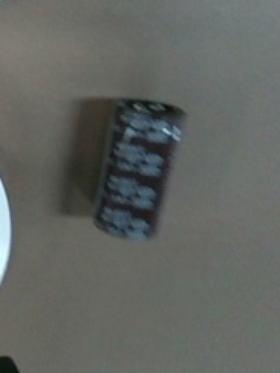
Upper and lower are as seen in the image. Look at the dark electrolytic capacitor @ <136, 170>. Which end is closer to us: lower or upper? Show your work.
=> Ends: upper <154, 102>; lower <118, 236>
Axis, lower to upper (right, down, forward): x=0.24, y=-0.91, z=-0.33
Result: Upper.
